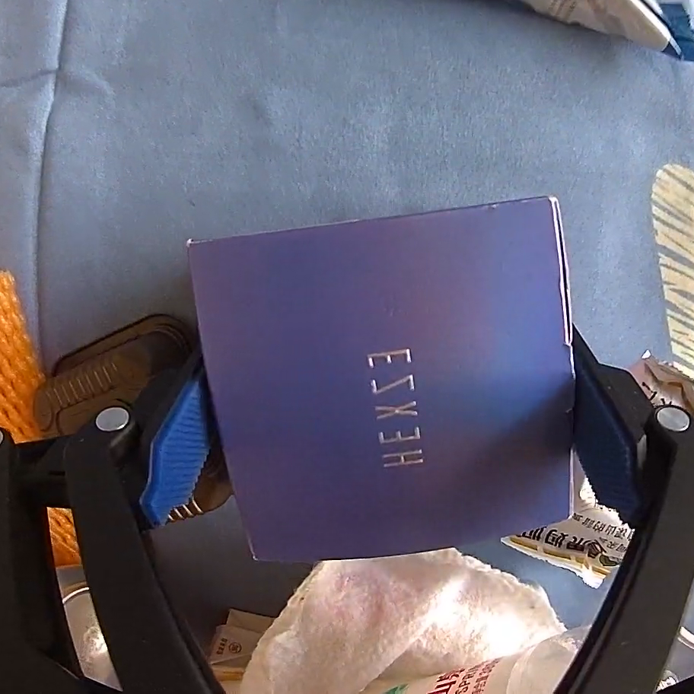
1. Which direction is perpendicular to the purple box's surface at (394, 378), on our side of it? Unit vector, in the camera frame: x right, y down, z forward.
(-0.06, 0.20, -0.98)
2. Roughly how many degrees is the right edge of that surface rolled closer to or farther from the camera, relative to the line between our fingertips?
0°
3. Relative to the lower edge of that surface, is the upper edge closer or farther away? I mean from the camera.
closer
